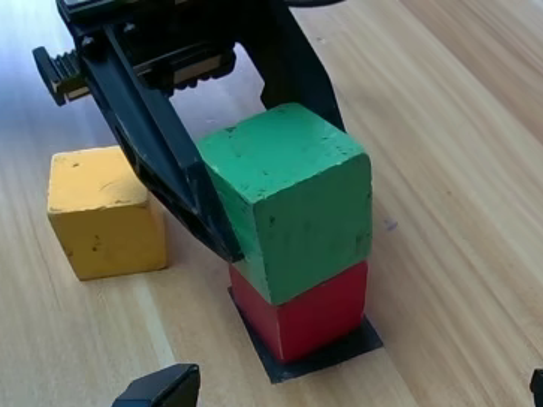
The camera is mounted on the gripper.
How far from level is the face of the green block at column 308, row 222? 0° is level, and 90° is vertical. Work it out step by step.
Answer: Normal (right, down, forward): x=0.50, y=0.44, z=-0.74
Up: x=-0.06, y=-0.74, z=-0.67
Result: 82°
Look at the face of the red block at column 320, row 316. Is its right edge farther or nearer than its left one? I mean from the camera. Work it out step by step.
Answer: Normal (right, down, forward): x=0.48, y=0.55, z=-0.69
Result: farther
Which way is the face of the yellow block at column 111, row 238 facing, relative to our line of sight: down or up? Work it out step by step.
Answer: Normal (right, down, forward): x=0.11, y=0.60, z=-0.79
Result: down
